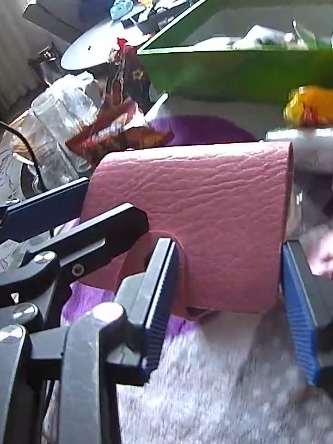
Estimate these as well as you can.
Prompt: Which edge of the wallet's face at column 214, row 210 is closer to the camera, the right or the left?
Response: right

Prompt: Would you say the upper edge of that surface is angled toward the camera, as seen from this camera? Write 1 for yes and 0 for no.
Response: 0

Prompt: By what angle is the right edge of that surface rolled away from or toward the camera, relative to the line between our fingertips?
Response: 20 deg toward

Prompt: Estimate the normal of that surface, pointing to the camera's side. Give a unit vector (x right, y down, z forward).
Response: (-0.49, -0.31, -0.82)

